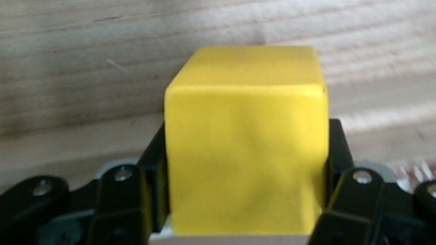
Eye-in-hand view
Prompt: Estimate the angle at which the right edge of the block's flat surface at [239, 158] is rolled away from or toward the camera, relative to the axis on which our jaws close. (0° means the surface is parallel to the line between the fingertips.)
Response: 1 deg away

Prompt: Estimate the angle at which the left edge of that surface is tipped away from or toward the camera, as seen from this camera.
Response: 5 deg away

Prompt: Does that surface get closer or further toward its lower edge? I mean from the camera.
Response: further

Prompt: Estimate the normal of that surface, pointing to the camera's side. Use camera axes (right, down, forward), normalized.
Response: [-0.13, 0.36, -0.93]

